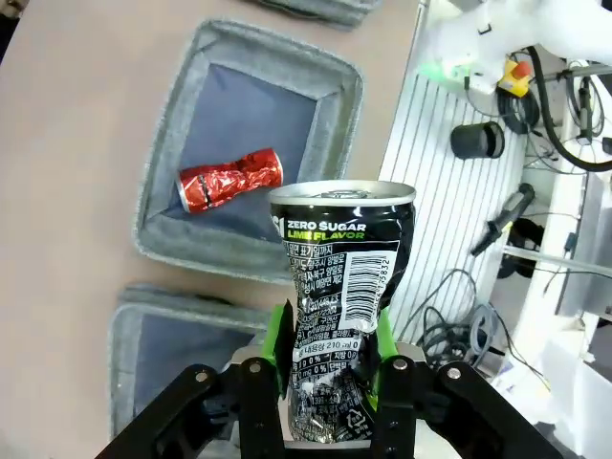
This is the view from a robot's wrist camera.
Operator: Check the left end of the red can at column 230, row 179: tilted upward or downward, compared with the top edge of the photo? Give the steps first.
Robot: Ends: left column 180, row 197; right column 280, row 162
Result: down
